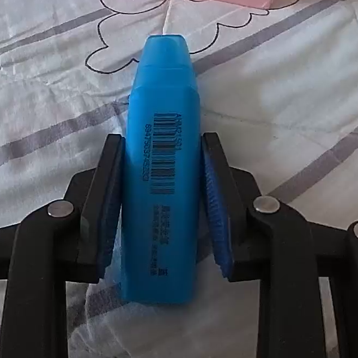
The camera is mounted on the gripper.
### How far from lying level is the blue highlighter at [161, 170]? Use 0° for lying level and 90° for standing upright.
14 degrees

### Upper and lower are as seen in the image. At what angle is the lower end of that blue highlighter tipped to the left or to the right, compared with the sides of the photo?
2 degrees left

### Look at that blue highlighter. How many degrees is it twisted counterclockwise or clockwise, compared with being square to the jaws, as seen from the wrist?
3 degrees CW

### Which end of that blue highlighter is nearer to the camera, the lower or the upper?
lower

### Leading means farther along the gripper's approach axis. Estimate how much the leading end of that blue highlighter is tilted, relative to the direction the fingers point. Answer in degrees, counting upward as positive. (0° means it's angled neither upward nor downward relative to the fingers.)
46

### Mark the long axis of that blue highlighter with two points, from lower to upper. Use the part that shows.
[156, 304] and [165, 35]

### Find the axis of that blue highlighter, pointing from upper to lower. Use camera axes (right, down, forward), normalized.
x=-0.02, y=0.99, z=-0.16

